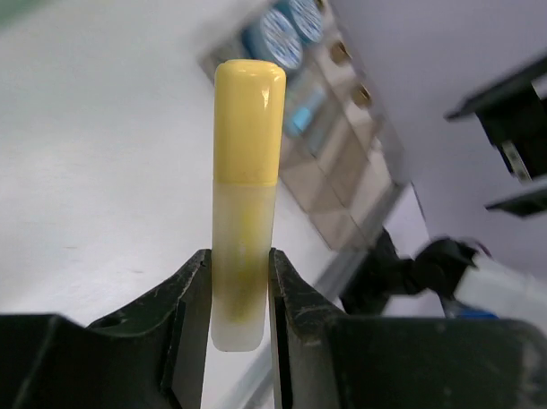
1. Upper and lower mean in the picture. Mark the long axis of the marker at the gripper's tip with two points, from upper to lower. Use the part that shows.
(249, 59) and (237, 351)
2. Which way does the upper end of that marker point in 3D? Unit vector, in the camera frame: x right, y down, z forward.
[0.07, -0.94, -0.33]
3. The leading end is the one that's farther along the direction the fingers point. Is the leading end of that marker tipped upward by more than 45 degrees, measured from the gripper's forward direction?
yes
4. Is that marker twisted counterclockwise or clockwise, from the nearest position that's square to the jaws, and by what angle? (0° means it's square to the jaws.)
CW by 3 degrees
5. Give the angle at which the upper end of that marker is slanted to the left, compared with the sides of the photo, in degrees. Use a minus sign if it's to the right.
-2
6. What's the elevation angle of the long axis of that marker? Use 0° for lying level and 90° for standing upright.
24 degrees
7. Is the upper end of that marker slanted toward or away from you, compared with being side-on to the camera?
toward
